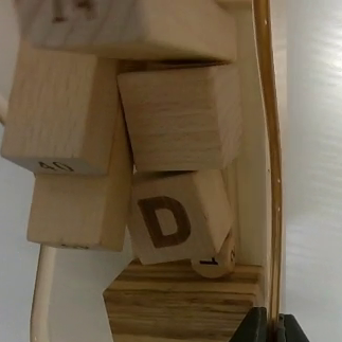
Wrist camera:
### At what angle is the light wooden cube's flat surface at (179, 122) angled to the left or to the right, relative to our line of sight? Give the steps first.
Normal (right, down, forward): (-0.26, 0.24, -0.93)
Result: Left by 14°

